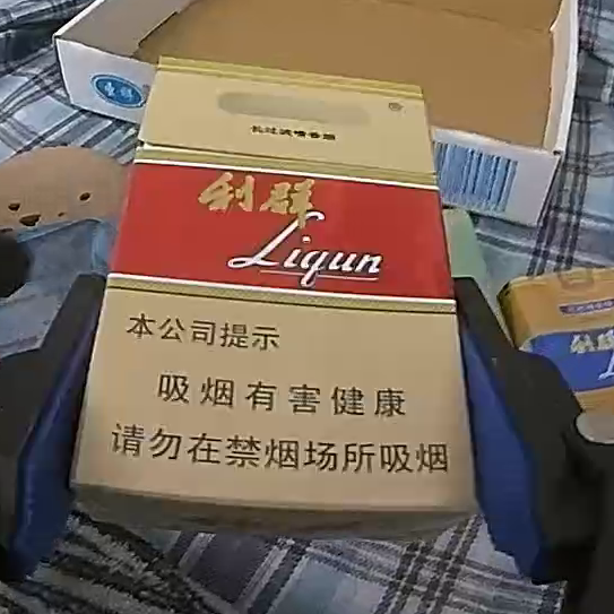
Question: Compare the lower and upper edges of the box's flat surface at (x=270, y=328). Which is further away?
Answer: the upper edge

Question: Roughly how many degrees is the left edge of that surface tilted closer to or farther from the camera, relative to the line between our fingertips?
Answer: 5 deg closer to the camera

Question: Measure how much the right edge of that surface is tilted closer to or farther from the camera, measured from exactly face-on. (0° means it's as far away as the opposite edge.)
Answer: 6 deg farther from the camera

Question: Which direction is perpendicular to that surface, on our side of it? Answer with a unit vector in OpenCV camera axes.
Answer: (0.14, -0.46, -0.88)

